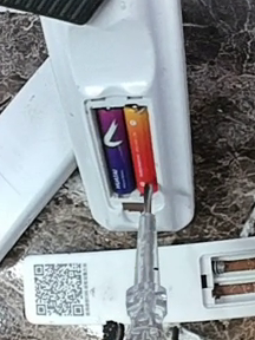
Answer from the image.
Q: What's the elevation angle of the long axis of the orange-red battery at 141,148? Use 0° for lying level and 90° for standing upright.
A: 45°
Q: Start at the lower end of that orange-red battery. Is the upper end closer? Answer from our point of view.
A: yes
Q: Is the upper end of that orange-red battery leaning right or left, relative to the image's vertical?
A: left
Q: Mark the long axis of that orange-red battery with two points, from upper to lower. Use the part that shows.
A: 134,104 and 148,191
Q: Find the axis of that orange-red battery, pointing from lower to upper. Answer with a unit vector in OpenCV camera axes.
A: x=-0.15, y=-0.83, z=-0.53
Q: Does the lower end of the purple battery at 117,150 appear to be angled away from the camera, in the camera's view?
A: yes
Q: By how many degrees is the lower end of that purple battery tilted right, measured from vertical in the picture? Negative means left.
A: 12
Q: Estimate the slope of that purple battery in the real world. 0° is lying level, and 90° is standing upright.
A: 46°
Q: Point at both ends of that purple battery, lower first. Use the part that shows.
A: 126,194 and 108,106
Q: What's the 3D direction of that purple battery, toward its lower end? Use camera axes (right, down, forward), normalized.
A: x=0.16, y=0.83, z=0.54
